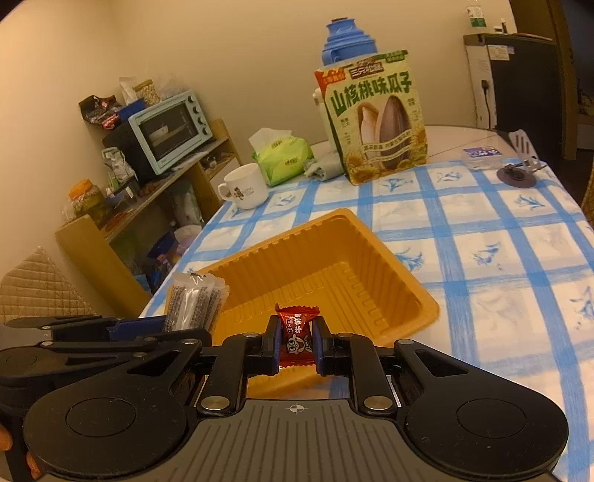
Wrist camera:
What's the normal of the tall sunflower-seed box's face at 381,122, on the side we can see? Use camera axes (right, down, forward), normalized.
x=0.16, y=0.54, z=-0.82
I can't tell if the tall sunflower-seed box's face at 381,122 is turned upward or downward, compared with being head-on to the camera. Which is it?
down
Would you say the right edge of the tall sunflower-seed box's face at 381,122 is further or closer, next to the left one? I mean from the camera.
further
